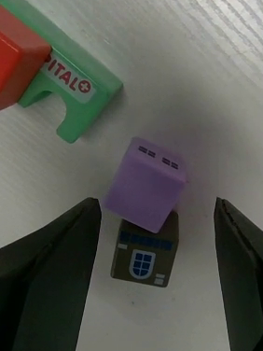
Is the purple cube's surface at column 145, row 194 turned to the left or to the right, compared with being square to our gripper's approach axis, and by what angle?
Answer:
2° to the left
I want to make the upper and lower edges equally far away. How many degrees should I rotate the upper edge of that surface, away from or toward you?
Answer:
turn it 23° away from me
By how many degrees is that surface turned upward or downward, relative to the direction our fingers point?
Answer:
32° upward
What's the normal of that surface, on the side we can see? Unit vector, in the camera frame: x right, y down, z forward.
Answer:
x=-0.14, y=0.34, z=-0.93
